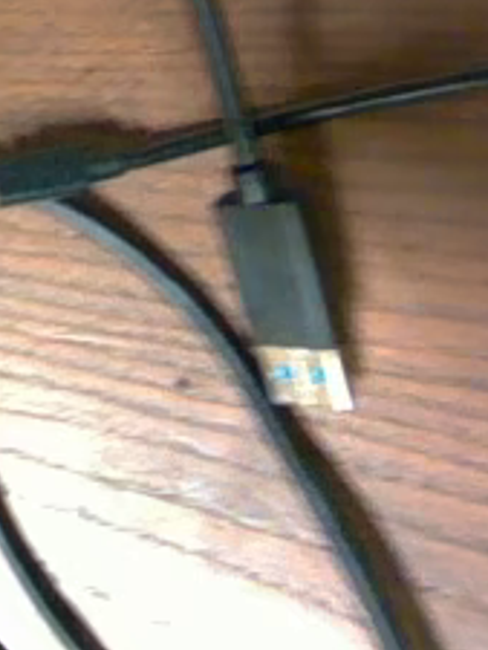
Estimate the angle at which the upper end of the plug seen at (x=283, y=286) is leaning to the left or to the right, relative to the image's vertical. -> Left by 15°
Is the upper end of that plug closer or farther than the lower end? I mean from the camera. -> Closer
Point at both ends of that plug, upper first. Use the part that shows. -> (x=251, y=166) and (x=318, y=412)
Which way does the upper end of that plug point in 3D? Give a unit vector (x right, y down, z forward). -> [-0.21, -0.96, -0.19]
